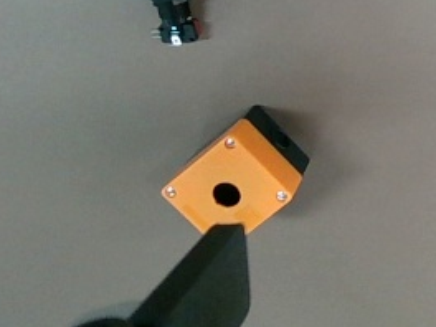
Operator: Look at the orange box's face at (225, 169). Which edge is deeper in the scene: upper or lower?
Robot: Lower
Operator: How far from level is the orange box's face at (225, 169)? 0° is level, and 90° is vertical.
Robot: 2 degrees
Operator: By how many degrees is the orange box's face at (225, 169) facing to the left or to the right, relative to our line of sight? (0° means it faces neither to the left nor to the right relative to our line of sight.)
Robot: Left by 21 degrees
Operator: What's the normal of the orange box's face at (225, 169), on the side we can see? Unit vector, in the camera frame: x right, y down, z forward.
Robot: x=-0.33, y=0.42, z=-0.84
